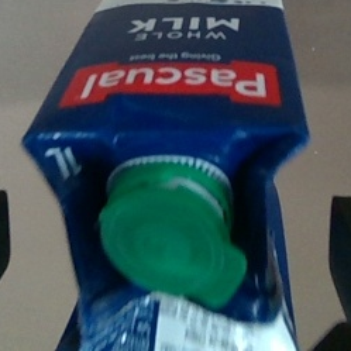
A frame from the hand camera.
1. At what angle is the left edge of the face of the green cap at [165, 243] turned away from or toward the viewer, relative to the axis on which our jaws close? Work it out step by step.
Normal (right, down, forward): x=-0.14, y=0.55, z=-0.83
Line between the fingertips: x=1.00, y=-0.01, z=-0.06
Result: 6 degrees away from the viewer
